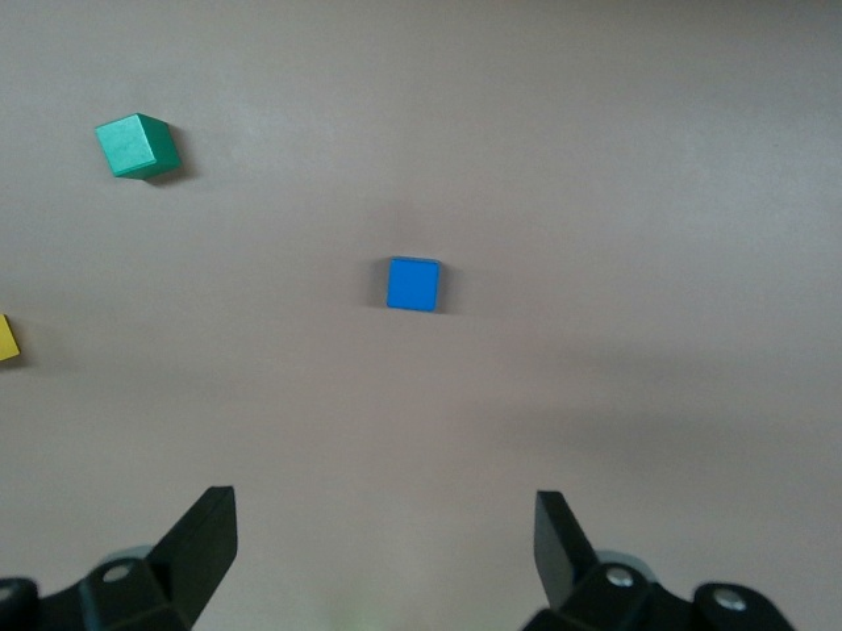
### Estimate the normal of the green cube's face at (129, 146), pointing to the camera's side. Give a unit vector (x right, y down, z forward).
x=-0.05, y=0.19, z=-0.98

